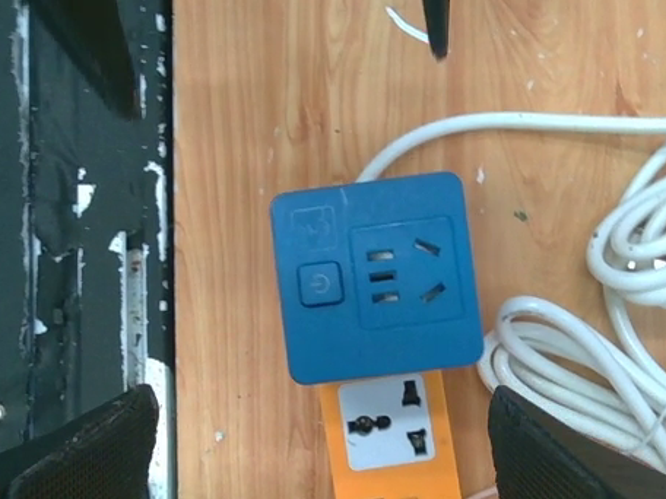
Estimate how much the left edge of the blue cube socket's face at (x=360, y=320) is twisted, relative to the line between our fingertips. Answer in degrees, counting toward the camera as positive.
-3
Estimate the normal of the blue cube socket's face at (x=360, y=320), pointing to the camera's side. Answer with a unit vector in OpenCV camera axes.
(-0.08, -0.14, -0.99)
